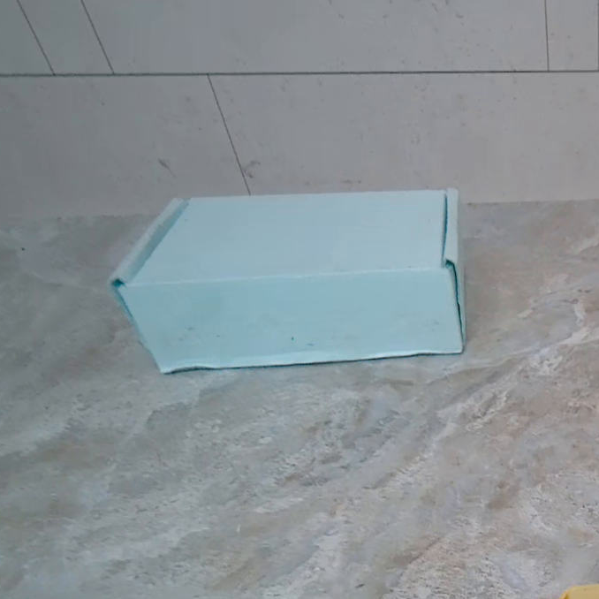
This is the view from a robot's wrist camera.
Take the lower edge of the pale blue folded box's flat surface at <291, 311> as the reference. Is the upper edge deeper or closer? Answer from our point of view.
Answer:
Closer.
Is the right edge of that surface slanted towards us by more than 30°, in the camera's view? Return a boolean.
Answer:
False
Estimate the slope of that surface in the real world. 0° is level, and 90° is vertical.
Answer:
86°.
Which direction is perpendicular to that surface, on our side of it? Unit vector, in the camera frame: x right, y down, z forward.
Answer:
x=-0.23, y=0.37, z=-0.90
